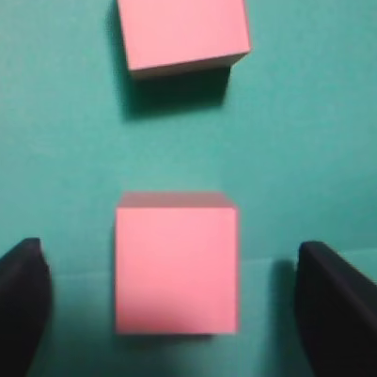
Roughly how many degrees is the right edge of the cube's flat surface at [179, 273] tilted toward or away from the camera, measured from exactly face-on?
3 degrees away from the camera
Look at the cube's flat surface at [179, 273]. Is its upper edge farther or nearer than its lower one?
Nearer
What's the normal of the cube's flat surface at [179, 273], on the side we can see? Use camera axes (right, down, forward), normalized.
[0.07, 0.13, -0.99]
